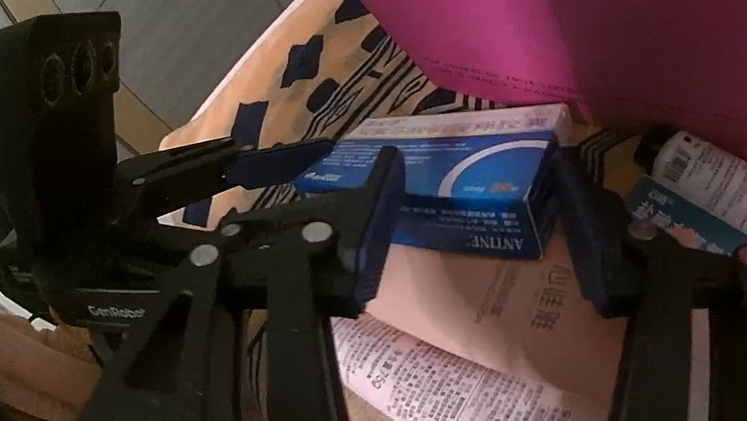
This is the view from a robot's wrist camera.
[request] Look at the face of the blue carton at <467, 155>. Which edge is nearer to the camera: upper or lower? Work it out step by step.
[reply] Normal (right, down, forward): [-0.45, -0.68, -0.58]
Result: Lower.
